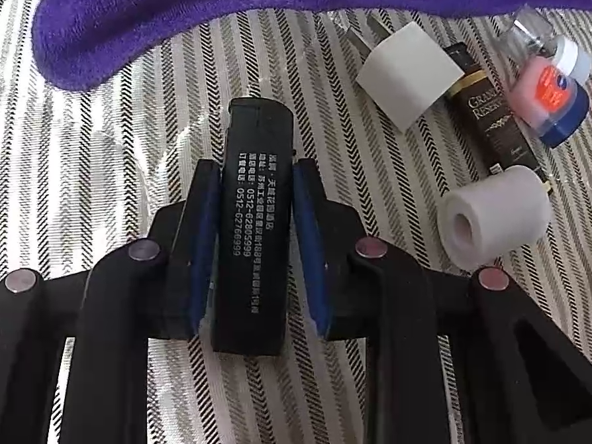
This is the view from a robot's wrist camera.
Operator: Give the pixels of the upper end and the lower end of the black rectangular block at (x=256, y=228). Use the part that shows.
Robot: (x=264, y=97) and (x=248, y=356)
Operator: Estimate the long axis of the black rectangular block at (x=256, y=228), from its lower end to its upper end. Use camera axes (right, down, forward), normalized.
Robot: (0.03, -0.99, 0.13)
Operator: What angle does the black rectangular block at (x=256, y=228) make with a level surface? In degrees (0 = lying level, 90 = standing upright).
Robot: 2 deg
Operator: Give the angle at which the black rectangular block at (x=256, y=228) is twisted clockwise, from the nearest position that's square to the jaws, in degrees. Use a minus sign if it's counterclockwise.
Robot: 5
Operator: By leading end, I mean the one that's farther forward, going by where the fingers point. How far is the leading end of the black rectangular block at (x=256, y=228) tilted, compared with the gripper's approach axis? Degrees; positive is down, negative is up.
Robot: -46
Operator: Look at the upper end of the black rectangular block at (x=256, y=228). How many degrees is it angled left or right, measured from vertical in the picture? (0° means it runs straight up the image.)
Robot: right by 4 deg
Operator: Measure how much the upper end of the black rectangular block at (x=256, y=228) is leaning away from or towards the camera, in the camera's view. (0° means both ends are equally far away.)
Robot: away by 7 deg
